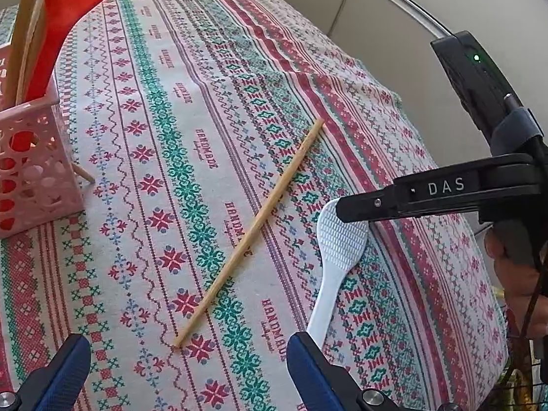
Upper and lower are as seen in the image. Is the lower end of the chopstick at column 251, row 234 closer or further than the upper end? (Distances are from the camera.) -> closer
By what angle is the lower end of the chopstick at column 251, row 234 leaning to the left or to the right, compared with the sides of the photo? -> 33° to the left
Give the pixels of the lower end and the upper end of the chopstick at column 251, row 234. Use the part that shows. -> column 175, row 347 and column 321, row 118
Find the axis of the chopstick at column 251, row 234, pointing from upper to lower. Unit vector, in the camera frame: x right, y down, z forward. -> x=-0.43, y=0.69, z=-0.58
